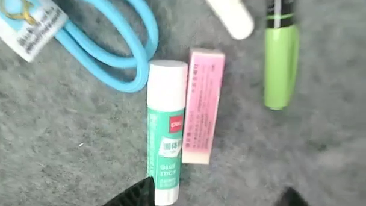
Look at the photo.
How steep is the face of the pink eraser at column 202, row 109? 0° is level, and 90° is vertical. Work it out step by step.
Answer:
Normal (right, down, forward): (0.03, 0.26, -0.96)
Up: (-0.04, 0.30, -0.95)
Result: 4 degrees.
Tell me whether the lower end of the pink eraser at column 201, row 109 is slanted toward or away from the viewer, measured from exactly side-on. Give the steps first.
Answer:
Ends: lower column 194, row 164; upper column 209, row 49
Axis, upper to lower (right, down, forward): (-0.09, 0.96, 0.26)
Result: Away.
